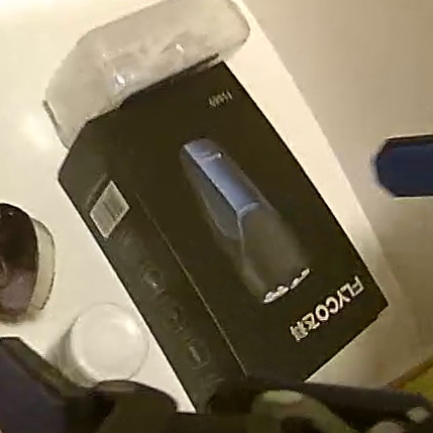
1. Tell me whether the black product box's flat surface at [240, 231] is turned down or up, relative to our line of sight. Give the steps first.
Normal (right, down, forward): [0.41, -0.45, -0.79]
Result: Up
